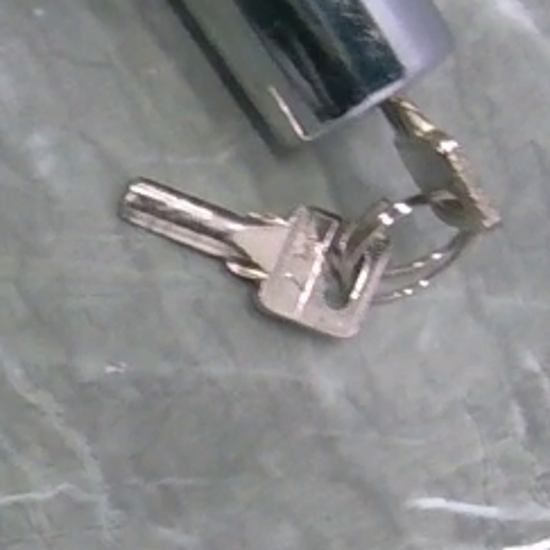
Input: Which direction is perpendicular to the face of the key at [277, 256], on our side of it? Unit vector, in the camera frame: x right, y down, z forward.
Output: x=0.40, y=-0.10, z=-0.91
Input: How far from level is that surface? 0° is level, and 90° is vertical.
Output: 7 deg
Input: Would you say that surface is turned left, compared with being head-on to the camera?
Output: no
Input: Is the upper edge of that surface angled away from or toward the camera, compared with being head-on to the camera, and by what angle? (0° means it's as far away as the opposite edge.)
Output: 7 deg away
